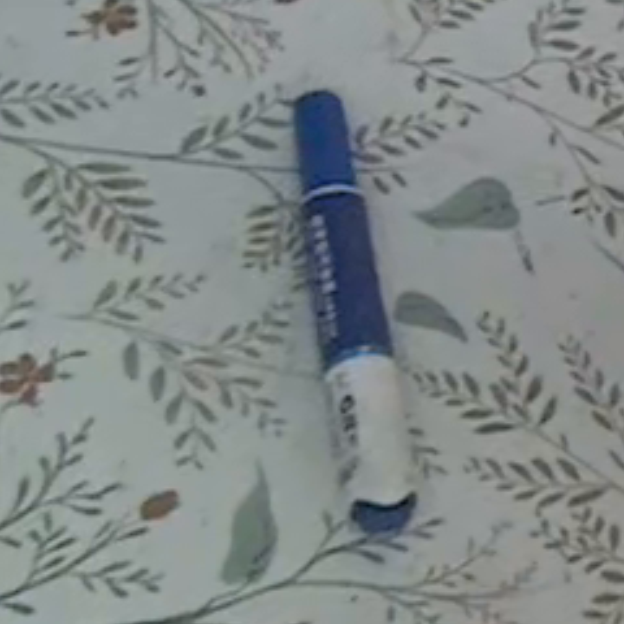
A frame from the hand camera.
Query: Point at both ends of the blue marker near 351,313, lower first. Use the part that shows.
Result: 391,535 and 312,92
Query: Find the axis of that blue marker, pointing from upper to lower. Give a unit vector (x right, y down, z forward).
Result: [0.16, 0.86, -0.49]
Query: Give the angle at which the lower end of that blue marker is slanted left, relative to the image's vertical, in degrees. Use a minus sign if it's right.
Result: -10
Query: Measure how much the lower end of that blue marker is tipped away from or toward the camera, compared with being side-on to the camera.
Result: Toward the camera by 30 deg.
